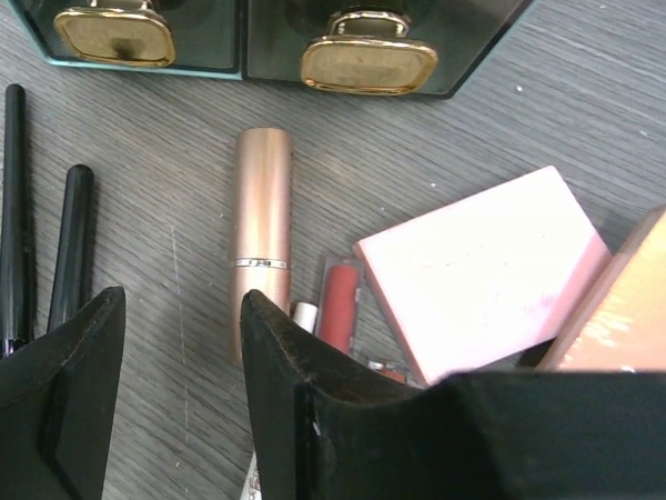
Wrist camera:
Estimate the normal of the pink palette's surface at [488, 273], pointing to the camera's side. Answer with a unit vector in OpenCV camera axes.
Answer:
x=0.16, y=-0.22, z=-0.96
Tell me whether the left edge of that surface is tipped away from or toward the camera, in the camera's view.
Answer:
Toward.
